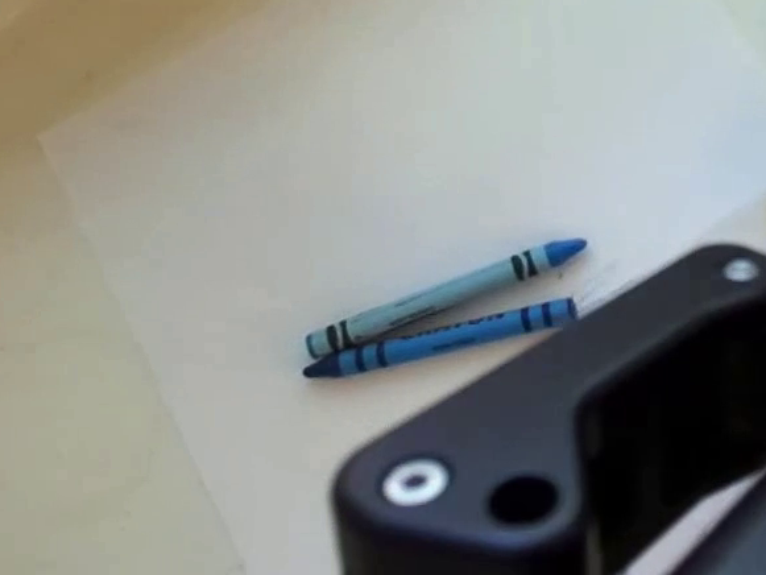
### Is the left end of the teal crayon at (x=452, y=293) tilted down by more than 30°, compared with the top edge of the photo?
no

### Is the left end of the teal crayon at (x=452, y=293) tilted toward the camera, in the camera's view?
no

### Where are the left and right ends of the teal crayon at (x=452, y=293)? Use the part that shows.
(x=305, y=349) and (x=586, y=242)

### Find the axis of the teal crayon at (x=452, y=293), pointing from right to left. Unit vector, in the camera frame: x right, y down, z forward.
x=-0.90, y=0.33, z=0.30

